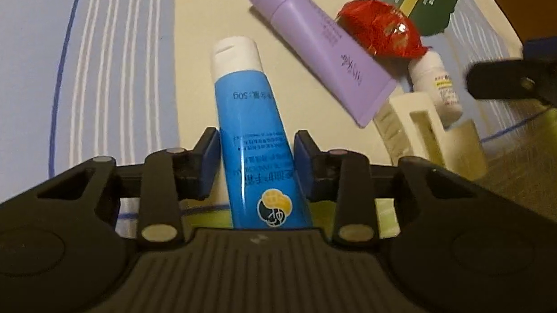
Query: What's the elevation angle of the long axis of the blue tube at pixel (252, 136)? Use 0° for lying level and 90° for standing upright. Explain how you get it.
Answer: Ends: upper (231, 37); lower (275, 235)
Axis, lower to upper (right, down, forward): [-0.23, -0.90, 0.37]
Up: [0.21, -0.30, -0.93]
Result: 7°.
